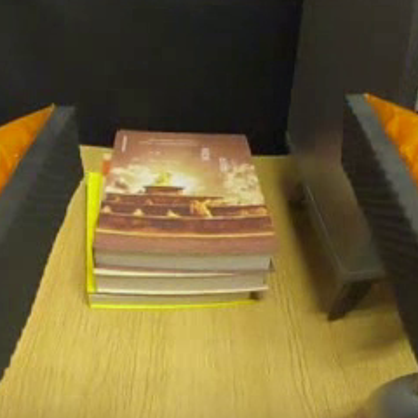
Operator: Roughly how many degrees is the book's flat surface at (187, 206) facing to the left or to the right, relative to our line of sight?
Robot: right by 7 degrees
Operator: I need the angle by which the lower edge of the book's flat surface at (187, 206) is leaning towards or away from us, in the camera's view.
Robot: towards by 51 degrees
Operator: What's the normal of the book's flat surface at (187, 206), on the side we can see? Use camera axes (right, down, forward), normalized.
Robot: (0.09, -0.77, -0.63)
